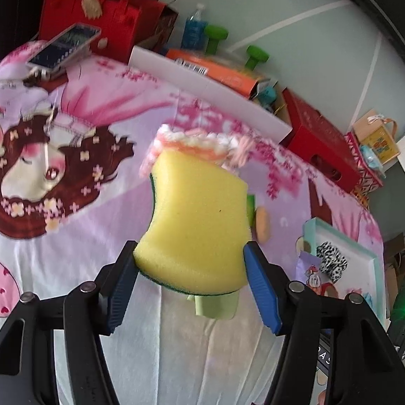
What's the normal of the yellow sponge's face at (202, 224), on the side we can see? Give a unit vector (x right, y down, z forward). (0.37, -0.51, -0.78)
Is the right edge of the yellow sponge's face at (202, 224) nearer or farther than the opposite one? farther
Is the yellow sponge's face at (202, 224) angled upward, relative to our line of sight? yep
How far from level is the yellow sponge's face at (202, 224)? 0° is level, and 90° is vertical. 5 degrees
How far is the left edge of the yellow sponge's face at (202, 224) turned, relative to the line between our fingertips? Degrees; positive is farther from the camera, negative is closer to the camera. -18
